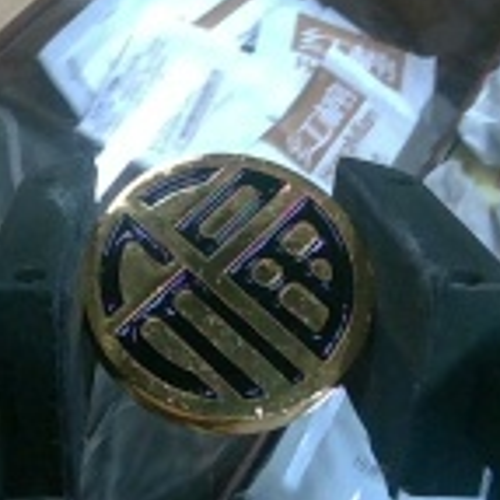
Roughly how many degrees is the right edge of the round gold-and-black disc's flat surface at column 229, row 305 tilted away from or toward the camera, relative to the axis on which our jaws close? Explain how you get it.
Normal (right, down, forward): (0.05, -0.43, -0.90)
Line between the fingertips: (0.99, 0.00, 0.14)
Result: 4° toward the camera
